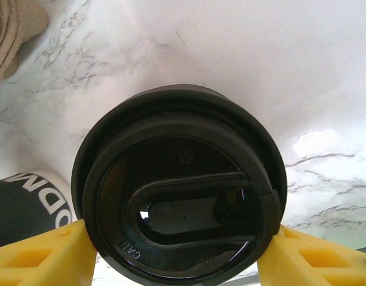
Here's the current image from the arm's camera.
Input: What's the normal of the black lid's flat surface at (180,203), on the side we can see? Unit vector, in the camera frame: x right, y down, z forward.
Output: (-0.02, 0.22, -0.97)
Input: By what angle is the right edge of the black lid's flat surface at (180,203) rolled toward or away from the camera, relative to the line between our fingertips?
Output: toward by 3°
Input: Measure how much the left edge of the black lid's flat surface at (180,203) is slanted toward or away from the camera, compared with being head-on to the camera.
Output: away by 2°
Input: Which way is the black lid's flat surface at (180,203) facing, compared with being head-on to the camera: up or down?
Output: down
